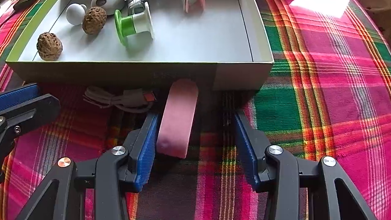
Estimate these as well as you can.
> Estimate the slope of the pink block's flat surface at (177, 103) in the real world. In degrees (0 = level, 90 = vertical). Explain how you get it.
Normal (right, down, forward): x=0.14, y=-0.41, z=-0.90
Up: x=0.00, y=-0.39, z=-0.92
Result: 8 degrees.
